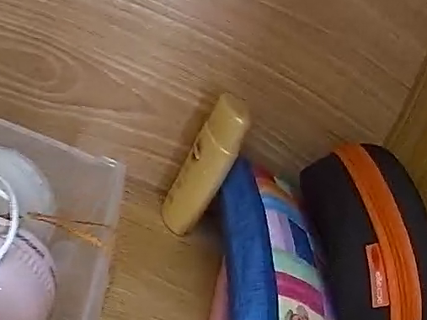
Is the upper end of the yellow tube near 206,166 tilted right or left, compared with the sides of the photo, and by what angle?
Right by 27°
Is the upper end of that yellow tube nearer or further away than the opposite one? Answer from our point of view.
Nearer
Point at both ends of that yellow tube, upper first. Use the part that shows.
238,99 and 170,232
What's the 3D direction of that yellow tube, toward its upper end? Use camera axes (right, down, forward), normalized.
(0.46, -0.80, -0.38)
